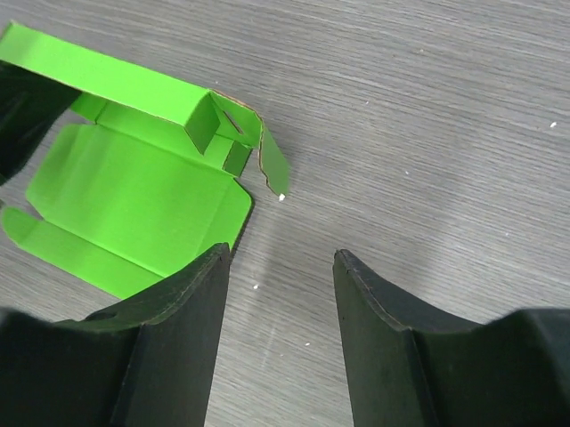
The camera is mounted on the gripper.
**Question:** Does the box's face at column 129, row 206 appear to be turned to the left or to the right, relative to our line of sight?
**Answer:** To the left.

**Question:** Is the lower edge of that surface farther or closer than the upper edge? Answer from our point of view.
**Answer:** Closer.

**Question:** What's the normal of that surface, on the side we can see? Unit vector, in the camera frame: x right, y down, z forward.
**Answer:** (-0.10, -0.15, -0.98)

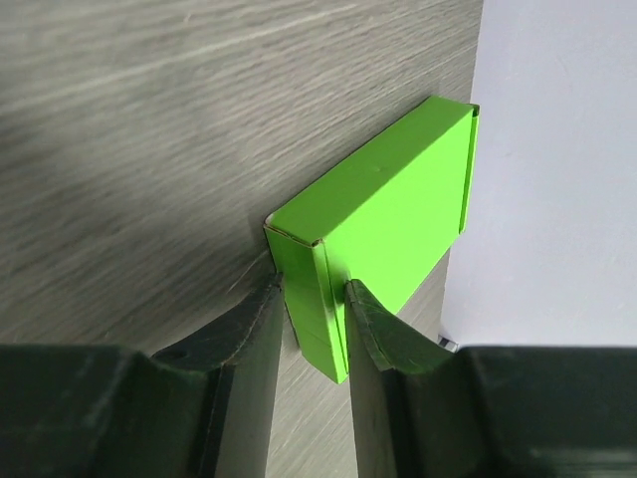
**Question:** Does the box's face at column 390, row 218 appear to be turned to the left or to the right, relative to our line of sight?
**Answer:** To the right.

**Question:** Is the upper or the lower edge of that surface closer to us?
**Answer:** The upper edge.

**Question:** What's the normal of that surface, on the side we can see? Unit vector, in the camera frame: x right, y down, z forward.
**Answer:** (0.75, 0.32, -0.58)

